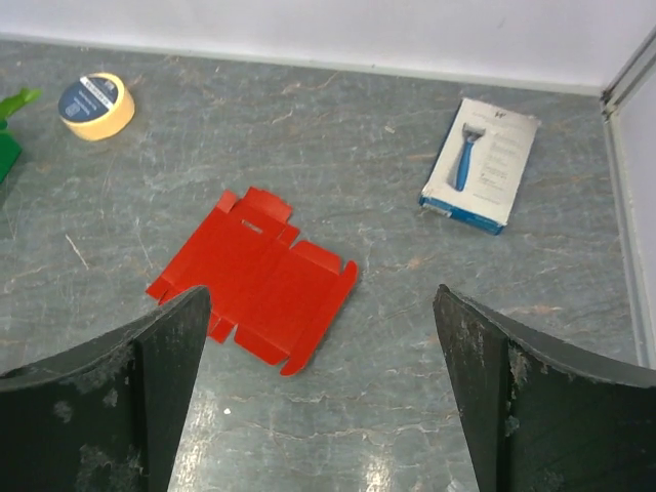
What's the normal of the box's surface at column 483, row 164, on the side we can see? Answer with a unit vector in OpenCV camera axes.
x=-0.03, y=-0.43, z=-0.90
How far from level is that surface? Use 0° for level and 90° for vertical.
0 deg
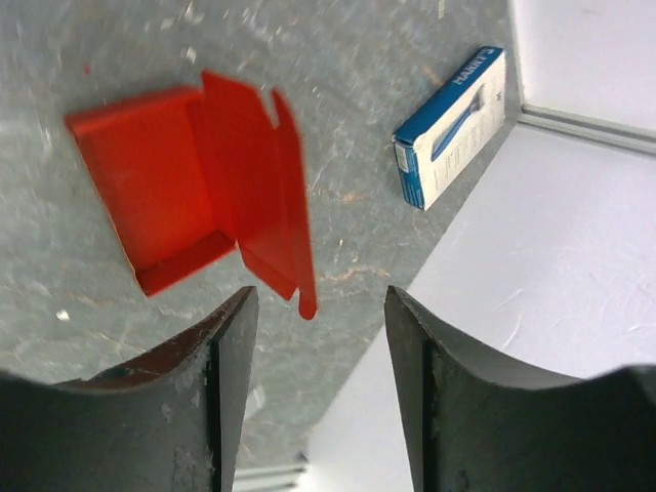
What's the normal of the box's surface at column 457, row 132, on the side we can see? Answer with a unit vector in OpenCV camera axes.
x=0.68, y=0.41, z=-0.61
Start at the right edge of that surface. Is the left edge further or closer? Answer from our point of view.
closer
